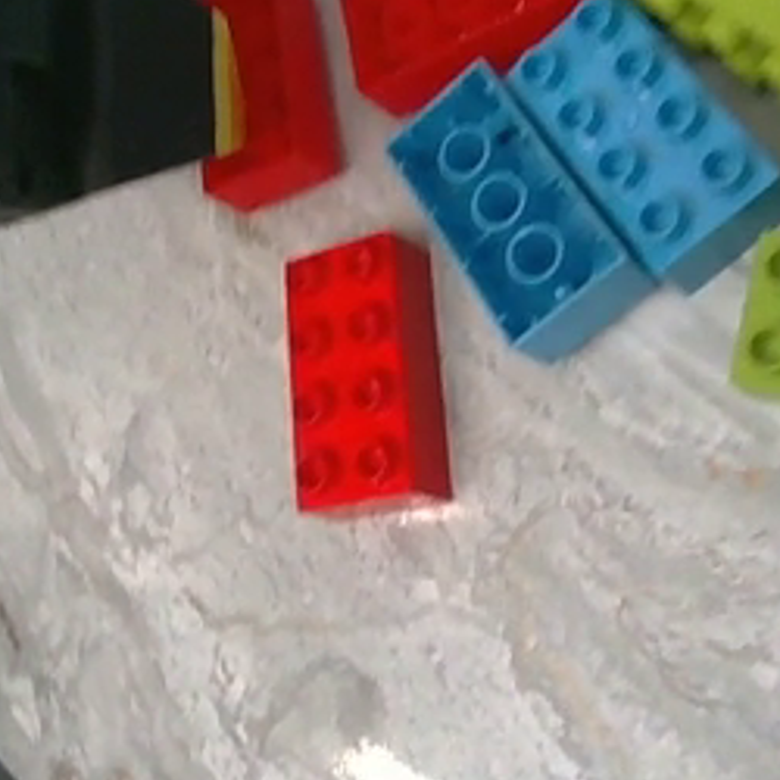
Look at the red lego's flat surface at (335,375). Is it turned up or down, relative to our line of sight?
Up.
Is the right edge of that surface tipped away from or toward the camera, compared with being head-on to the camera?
Toward the camera.
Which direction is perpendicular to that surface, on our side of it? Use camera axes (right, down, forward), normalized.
[-0.51, -0.20, -0.83]
